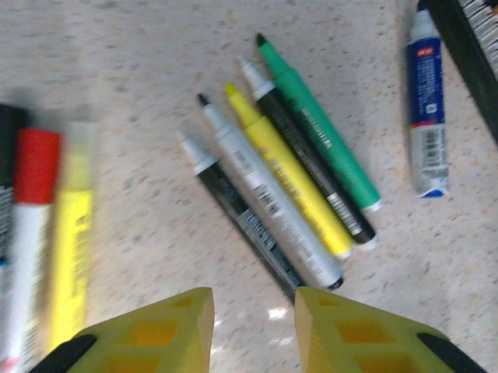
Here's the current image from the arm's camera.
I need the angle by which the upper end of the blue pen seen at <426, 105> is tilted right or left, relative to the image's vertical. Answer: Left by 2 degrees
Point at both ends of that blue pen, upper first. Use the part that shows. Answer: <422, 0> and <429, 197>
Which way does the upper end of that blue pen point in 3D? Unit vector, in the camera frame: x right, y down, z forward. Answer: x=-0.09, y=-0.99, z=-0.08
